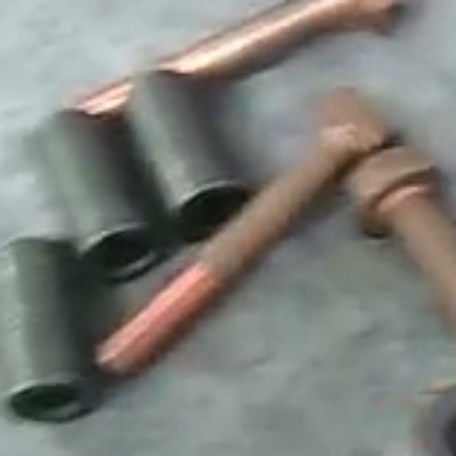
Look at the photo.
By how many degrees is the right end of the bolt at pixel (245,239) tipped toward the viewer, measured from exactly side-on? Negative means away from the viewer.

3

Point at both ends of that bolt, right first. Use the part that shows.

(378,112) and (106,372)

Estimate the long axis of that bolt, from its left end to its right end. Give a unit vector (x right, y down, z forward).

[0.71, -0.71, -0.05]

